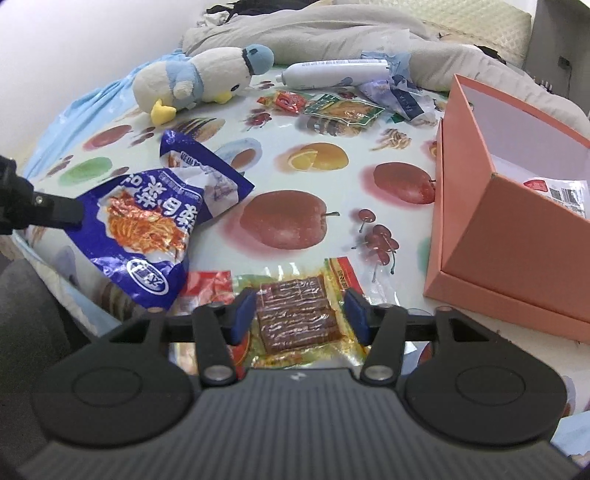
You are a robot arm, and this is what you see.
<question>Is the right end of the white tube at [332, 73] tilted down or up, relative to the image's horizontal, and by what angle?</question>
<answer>5 degrees up</answer>
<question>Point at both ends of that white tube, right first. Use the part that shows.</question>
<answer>[389, 70] and [276, 80]</answer>
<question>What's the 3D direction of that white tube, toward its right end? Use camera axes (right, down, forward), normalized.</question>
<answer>[0.98, -0.07, -0.17]</answer>
